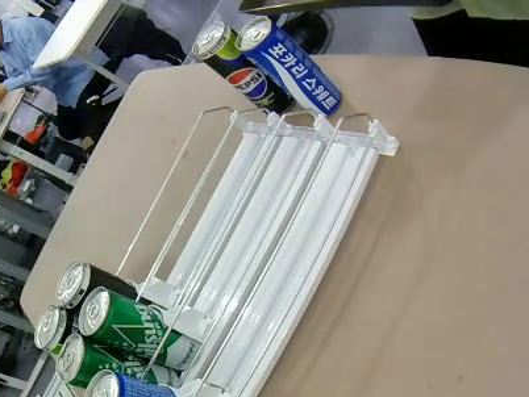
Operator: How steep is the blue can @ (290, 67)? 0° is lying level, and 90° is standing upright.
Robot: 83 deg
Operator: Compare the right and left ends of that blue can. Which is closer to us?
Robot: left
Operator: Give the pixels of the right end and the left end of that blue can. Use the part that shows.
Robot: (333, 112) and (245, 25)
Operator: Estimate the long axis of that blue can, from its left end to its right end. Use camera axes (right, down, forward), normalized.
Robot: [0.65, 0.54, 0.54]
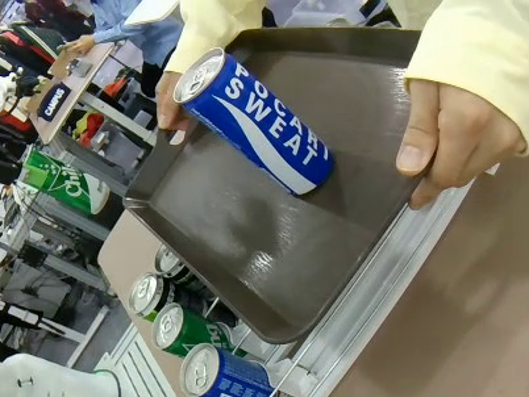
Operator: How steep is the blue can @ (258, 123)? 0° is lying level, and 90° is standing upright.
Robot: 86 deg
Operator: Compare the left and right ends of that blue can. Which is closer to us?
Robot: left
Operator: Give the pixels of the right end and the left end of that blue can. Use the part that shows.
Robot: (321, 184) and (191, 65)
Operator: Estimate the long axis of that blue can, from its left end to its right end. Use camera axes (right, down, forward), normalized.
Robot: [0.64, 0.55, 0.54]
